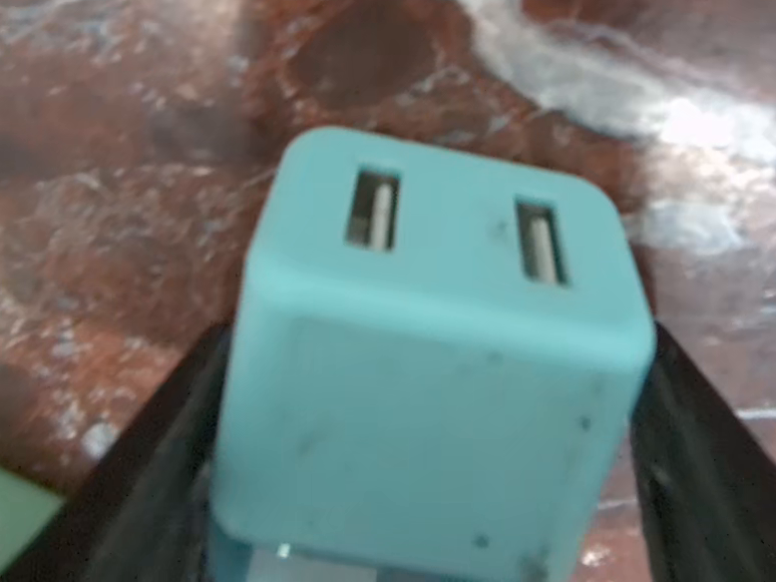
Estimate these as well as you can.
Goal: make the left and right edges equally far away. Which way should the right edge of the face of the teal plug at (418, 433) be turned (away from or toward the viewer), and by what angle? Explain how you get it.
Normal (right, down, forward): (-0.04, 0.62, -0.78)
Result: 0 degrees.

